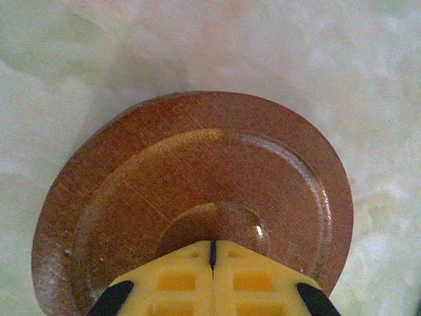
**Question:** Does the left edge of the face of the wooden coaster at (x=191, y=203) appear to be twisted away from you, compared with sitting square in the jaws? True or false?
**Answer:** False

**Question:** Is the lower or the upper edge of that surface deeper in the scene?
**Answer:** Lower

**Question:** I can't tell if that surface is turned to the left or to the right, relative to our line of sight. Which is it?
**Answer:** Right

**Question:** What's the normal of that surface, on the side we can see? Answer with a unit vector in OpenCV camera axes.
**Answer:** x=0.25, y=0.25, z=-0.93

